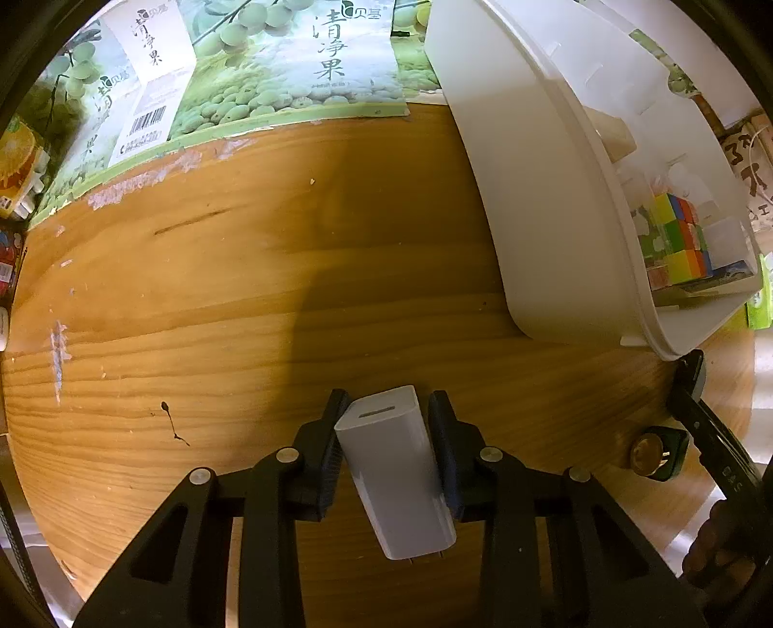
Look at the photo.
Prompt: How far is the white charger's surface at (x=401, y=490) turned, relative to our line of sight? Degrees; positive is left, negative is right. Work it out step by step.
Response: Normal (right, down, forward): (-0.08, -0.04, -1.00)
Result: 2

